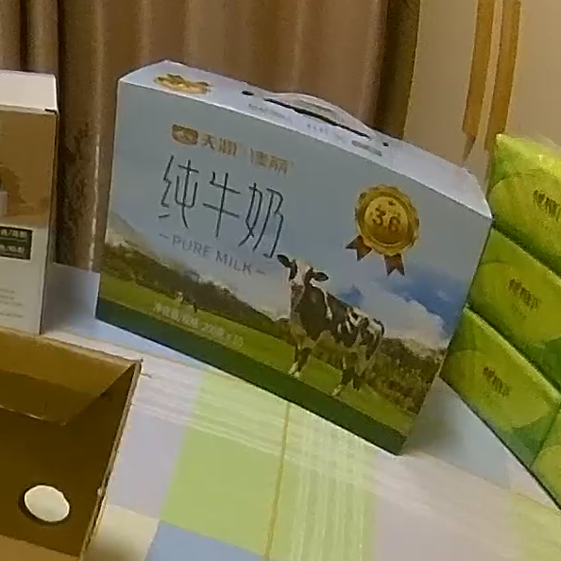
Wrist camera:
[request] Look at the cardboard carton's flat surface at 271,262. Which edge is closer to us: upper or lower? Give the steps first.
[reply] Normal (right, down, forward): [-0.16, 0.33, -0.93]
Result: The upper edge.
